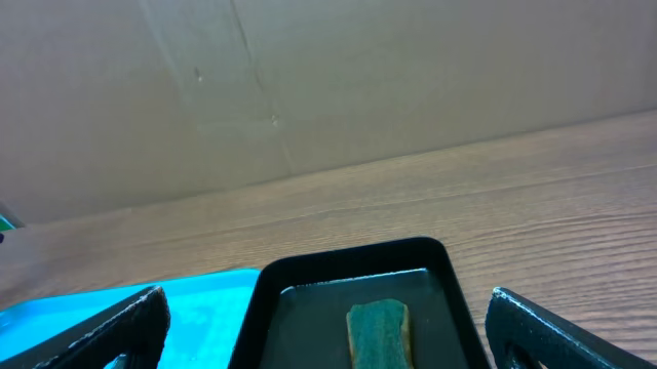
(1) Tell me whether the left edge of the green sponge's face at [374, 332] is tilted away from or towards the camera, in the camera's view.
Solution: Away.
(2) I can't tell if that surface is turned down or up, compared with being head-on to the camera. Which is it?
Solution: Up.
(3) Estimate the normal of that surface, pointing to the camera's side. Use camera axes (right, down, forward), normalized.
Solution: x=-0.23, y=-0.81, z=-0.54
